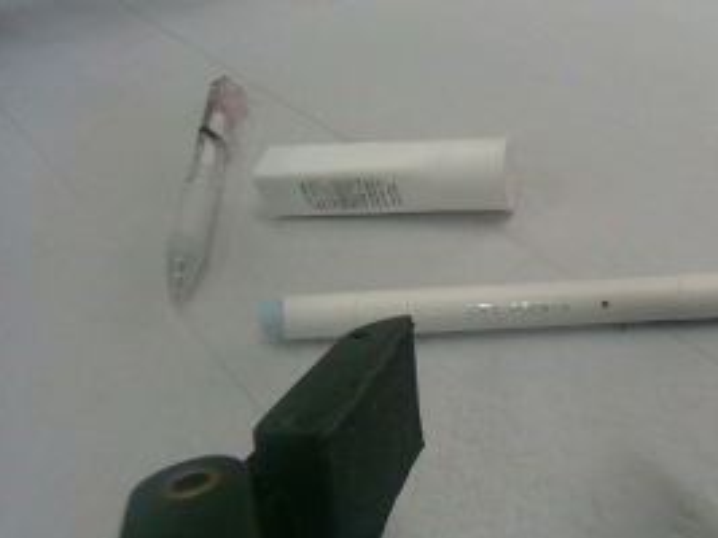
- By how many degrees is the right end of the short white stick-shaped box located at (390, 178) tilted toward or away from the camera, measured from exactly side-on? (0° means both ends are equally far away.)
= 22 deg toward.
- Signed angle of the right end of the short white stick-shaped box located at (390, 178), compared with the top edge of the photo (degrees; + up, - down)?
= 2
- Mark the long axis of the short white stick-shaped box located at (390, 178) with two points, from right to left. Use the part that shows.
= (513, 173) and (254, 184)
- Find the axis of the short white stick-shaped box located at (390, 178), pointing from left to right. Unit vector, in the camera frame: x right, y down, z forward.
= (0.91, -0.03, -0.42)
